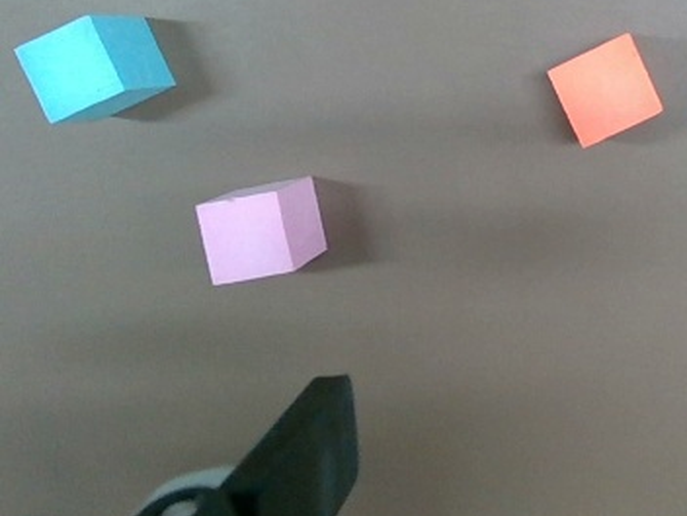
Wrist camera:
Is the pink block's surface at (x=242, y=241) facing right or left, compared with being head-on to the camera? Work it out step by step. Normal (right, down, forward): [-0.38, 0.26, -0.89]
Result: Left
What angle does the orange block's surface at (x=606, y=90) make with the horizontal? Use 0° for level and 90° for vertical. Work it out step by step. Normal (right, down, forward): [-0.43, 0.21, -0.88]
Up: [-0.38, 0.27, -0.89]
Result: 5°
